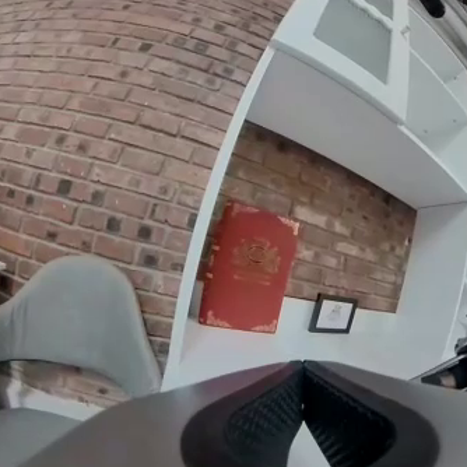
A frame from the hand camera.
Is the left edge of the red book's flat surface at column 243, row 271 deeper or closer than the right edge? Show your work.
Normal (right, down, forward): x=0.11, y=-0.06, z=-0.99
Result: closer
